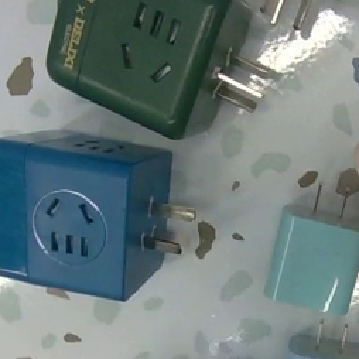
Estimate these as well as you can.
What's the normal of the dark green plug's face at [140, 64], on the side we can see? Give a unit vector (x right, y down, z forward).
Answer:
[-0.25, 0.18, -0.95]
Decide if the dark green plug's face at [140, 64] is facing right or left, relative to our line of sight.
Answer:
left
